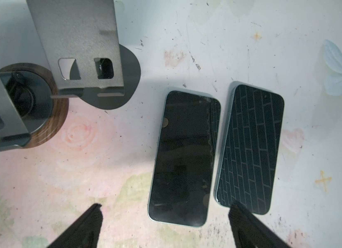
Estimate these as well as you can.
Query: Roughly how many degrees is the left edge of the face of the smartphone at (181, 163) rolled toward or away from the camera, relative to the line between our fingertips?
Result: toward the camera by 4 degrees
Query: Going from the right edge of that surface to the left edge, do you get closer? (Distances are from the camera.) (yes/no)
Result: yes
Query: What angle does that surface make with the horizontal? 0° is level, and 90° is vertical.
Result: 2 degrees
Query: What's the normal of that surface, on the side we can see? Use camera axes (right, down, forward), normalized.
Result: (0.13, -0.12, -0.98)
